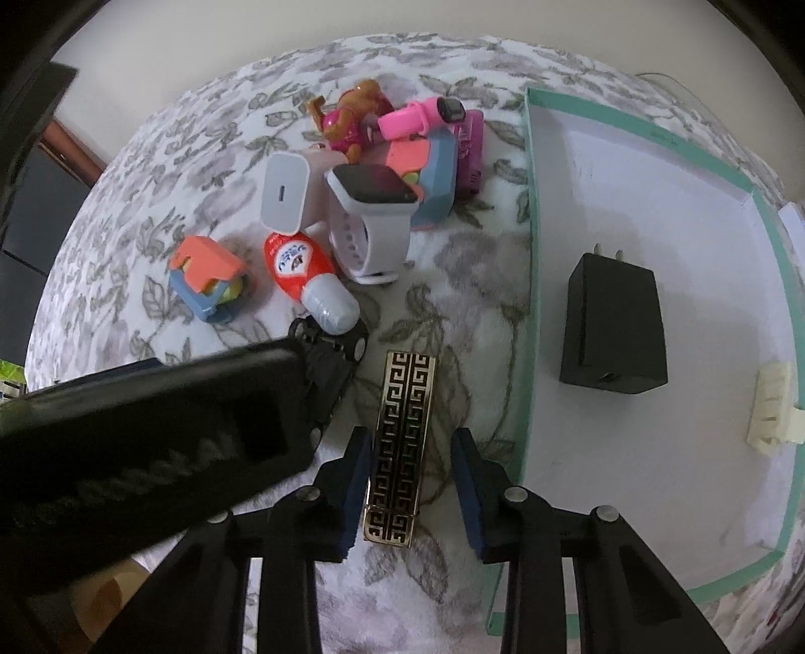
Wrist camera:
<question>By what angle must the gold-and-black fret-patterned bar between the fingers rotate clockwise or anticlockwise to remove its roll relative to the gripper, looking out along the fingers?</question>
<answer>Turn it 7° anticlockwise.</answer>
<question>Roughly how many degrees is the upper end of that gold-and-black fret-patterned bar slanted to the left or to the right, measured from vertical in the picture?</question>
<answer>7° right.</answer>
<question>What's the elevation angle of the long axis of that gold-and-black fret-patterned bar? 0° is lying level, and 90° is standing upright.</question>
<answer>1°.</answer>
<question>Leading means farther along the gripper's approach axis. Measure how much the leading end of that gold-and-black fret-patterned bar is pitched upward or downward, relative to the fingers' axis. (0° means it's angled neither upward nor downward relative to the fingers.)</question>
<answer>65° up.</answer>
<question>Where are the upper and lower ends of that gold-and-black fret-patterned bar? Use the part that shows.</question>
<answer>(409, 351) and (387, 546)</answer>
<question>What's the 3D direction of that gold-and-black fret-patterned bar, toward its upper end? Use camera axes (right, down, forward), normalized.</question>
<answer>x=0.12, y=-0.96, z=0.27</answer>
